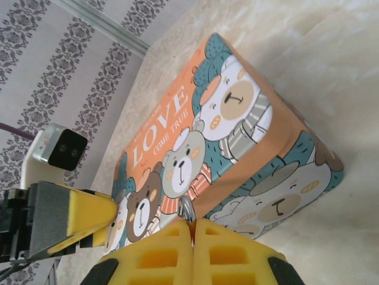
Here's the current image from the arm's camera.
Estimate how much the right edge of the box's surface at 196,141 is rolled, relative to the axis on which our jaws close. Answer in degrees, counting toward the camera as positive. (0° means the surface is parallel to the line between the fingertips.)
52
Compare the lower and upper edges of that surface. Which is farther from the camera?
upper
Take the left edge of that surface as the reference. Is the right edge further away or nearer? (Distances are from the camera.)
nearer
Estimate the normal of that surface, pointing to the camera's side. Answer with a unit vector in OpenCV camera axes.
(-0.79, -0.39, -0.47)
